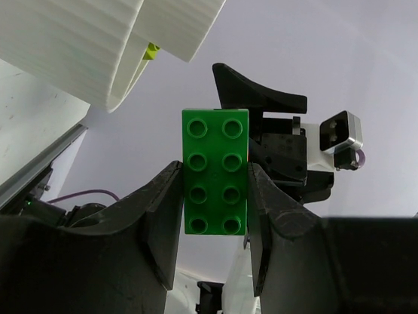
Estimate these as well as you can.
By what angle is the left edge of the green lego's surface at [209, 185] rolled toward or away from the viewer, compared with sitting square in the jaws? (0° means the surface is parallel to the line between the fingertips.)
toward by 5°
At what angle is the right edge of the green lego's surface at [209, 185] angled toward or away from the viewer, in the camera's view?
away by 2°
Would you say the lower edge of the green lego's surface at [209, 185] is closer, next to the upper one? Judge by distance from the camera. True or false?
false
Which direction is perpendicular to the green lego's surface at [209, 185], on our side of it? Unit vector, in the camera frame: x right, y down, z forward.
x=0.03, y=0.24, z=-0.97
